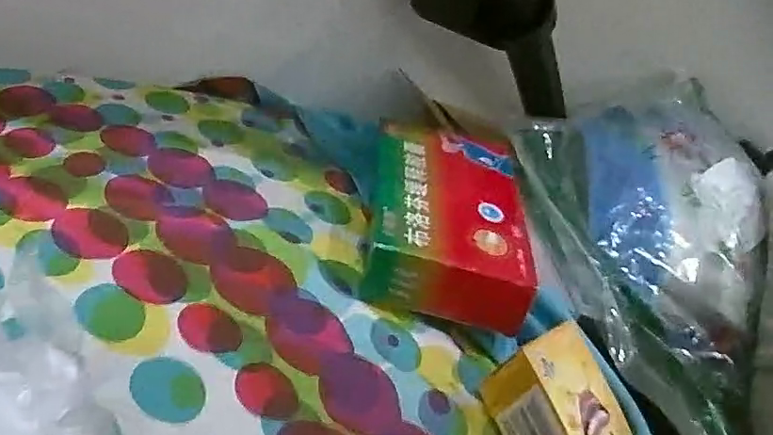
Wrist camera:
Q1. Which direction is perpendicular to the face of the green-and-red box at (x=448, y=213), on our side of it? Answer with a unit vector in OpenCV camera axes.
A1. x=0.21, y=-0.78, z=-0.59

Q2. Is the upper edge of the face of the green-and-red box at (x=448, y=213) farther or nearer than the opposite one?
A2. Farther.

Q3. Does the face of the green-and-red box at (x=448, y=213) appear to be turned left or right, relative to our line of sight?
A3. Right.

